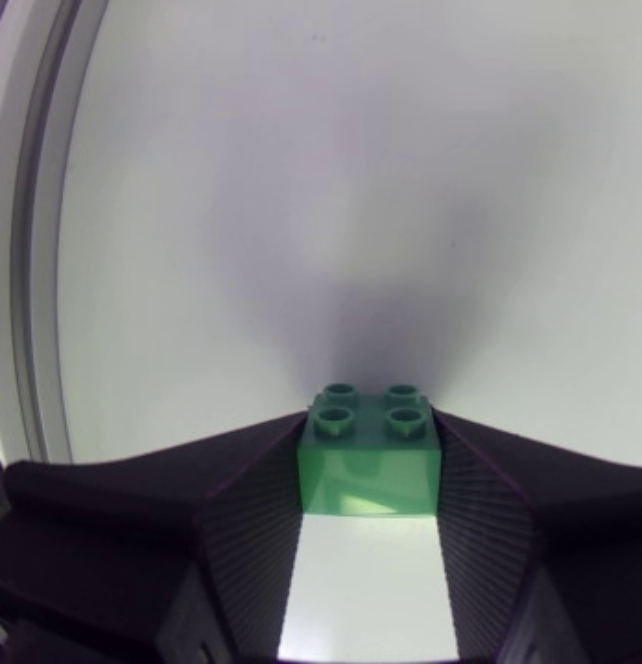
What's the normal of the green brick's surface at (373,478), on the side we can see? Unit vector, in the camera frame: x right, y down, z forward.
[-0.14, 0.20, -0.97]
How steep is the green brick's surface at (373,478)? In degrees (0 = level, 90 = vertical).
2°.
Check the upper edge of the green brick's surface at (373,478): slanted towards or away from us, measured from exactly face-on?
Towards us.
